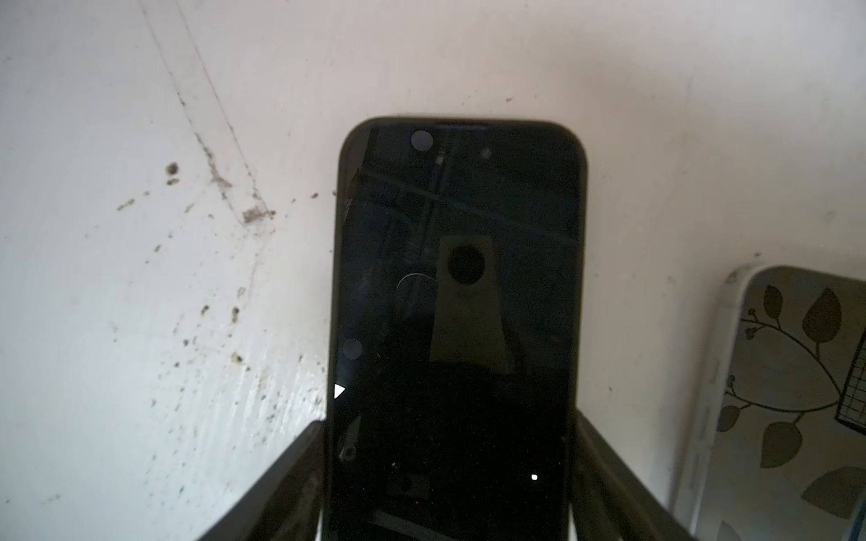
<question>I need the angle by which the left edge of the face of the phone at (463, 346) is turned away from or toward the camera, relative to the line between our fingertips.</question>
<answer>3 degrees away from the camera</answer>
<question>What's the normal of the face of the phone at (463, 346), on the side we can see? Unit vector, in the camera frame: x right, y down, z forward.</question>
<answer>(-0.08, 0.01, -1.00)</answer>
